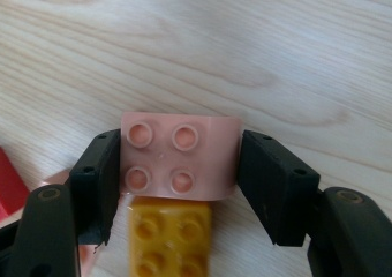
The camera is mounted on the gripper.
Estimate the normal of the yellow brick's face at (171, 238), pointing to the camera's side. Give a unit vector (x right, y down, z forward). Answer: x=0.11, y=-0.01, z=-0.99
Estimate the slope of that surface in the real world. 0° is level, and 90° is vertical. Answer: 7°
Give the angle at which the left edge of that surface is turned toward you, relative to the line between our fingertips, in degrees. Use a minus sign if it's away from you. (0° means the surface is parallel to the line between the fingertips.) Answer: -3
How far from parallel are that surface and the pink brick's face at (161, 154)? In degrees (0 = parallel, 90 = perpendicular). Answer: 7°
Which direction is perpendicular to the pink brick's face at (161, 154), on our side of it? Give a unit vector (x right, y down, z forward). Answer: x=0.04, y=0.09, z=-1.00
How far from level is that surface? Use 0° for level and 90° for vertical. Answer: 2°
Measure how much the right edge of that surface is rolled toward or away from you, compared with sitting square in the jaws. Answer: 7° toward
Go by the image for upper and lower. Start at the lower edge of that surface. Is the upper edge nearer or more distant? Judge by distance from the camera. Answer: nearer
